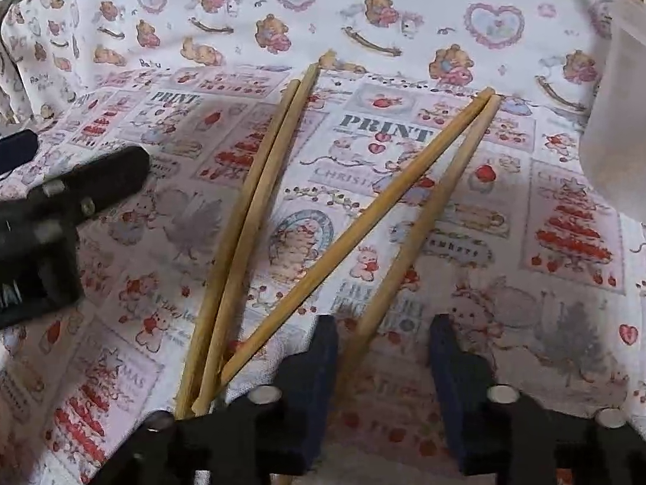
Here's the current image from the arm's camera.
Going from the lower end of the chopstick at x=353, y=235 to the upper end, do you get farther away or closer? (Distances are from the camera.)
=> farther away
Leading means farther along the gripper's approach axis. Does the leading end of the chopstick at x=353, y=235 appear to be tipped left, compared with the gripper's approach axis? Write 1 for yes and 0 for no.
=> 0
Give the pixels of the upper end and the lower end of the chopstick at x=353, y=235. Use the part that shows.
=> x=492, y=90 and x=217, y=383
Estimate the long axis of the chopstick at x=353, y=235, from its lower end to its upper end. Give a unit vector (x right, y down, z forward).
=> x=0.65, y=-0.67, z=0.35
